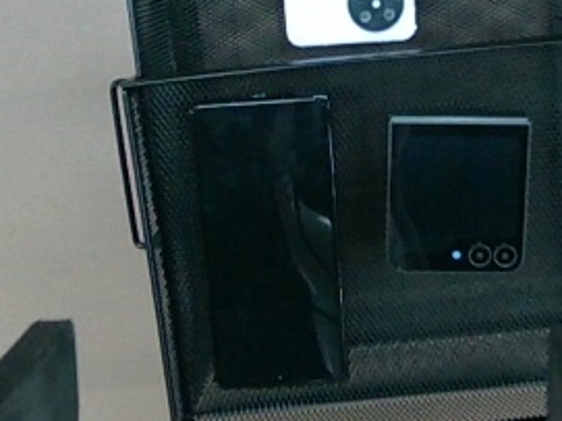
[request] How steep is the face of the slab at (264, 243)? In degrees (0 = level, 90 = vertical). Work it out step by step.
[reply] Normal (right, down, forward): x=-0.11, y=0.31, z=-0.94
Up: x=-0.09, y=0.32, z=-0.94
Result: 1 deg
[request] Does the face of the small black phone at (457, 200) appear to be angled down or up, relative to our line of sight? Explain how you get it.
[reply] Normal (right, down, forward): x=-0.10, y=0.34, z=-0.93
Result: down
